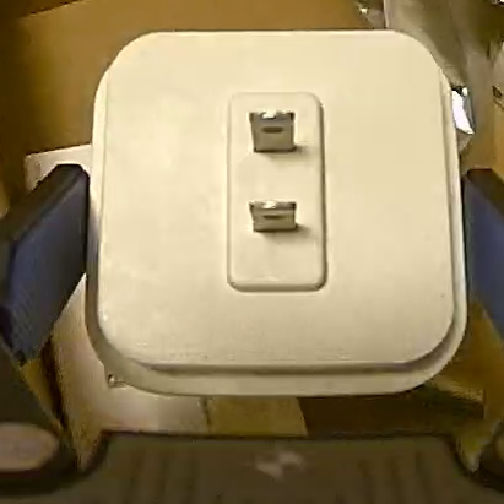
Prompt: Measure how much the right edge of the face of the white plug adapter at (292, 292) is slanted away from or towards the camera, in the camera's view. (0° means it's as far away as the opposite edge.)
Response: 0 deg

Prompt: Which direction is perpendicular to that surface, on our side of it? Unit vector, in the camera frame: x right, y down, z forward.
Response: (-0.04, -0.16, -0.99)

